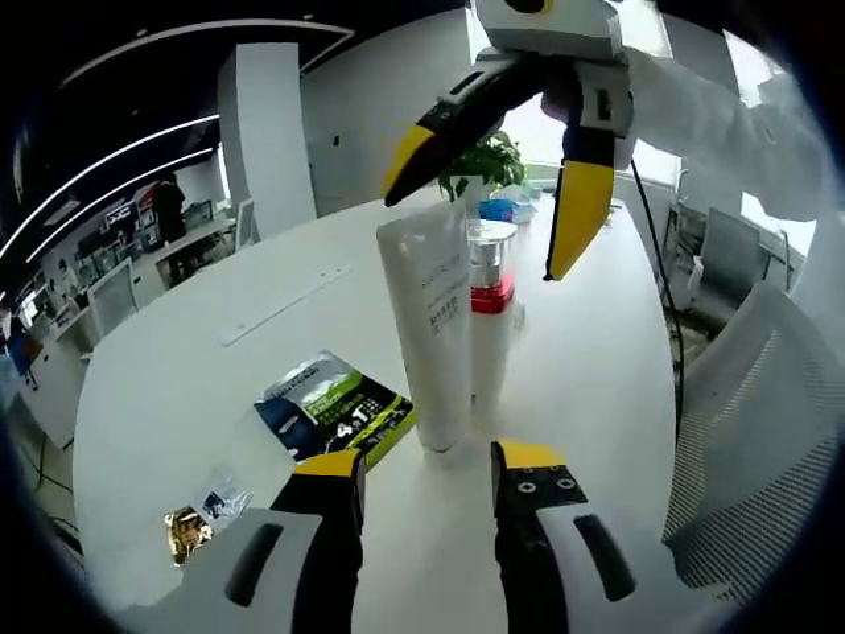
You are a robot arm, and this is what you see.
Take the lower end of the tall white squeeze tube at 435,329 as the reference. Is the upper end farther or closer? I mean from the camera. closer
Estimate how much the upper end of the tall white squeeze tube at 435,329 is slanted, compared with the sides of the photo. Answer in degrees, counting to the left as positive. 6
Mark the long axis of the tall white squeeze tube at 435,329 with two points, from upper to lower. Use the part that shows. 422,205 and 448,453
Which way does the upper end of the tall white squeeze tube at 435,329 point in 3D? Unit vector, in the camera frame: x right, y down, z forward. (-0.11, -0.85, -0.52)
